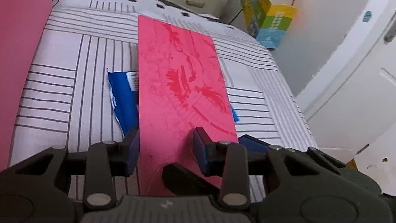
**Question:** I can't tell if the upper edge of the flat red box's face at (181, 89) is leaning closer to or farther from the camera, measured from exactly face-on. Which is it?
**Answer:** Farther from the camera.

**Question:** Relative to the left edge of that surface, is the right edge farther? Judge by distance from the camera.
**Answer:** Yep.

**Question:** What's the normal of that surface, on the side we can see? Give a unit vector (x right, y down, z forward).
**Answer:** [0.55, -0.39, -0.74]

